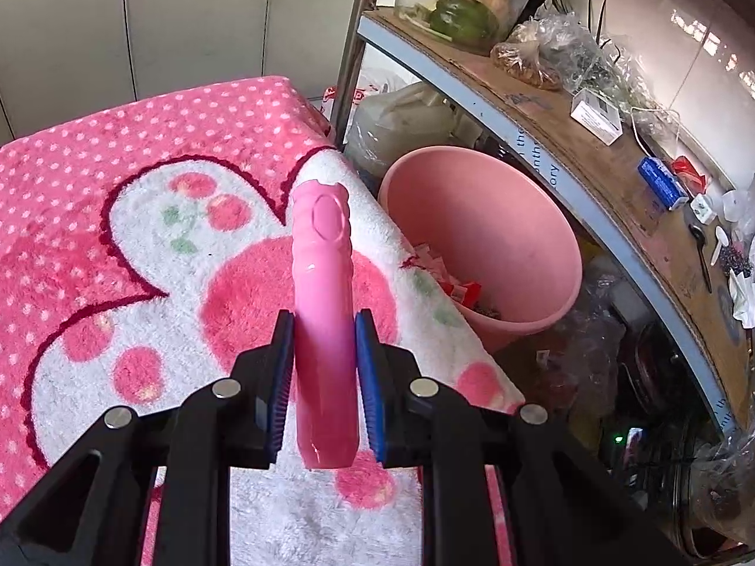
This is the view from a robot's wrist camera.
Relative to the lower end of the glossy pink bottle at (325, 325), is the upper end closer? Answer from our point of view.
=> nope
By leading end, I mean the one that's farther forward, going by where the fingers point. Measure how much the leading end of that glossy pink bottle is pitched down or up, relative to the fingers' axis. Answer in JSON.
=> {"direction": "up", "degrees": 48}
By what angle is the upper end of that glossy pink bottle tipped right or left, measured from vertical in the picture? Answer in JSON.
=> {"direction": "left", "degrees": 1}
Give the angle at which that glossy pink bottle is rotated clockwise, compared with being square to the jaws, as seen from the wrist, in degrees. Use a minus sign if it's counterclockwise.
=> -1
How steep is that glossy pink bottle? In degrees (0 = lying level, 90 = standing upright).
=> 14 degrees
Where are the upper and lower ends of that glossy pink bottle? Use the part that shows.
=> (322, 180) and (328, 468)
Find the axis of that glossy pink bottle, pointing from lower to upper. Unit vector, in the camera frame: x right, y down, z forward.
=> [-0.07, -0.95, 0.31]
